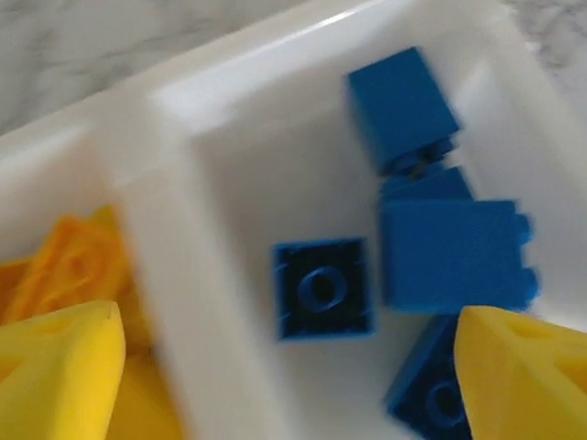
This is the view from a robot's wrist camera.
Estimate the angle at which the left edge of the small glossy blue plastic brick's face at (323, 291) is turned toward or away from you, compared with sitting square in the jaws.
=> 3 degrees away from me
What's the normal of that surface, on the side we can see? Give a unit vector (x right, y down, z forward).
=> [-0.05, -0.15, -0.99]
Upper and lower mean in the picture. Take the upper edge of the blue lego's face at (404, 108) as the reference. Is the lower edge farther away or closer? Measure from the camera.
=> closer
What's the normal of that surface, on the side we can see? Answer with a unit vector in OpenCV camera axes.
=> [-0.10, -0.09, -0.99]
